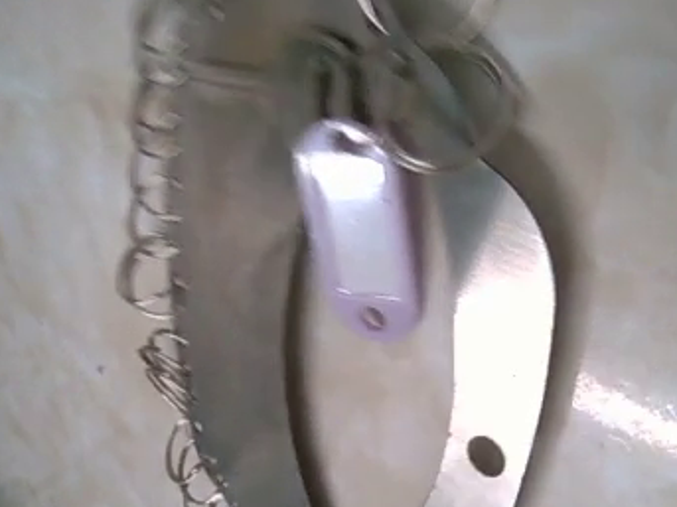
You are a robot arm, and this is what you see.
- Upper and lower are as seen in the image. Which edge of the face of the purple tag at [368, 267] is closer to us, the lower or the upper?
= The upper edge
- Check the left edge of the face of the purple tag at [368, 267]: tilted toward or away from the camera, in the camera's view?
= Away from the camera
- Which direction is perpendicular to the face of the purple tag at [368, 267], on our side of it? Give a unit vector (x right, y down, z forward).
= (-0.43, 0.55, -0.72)
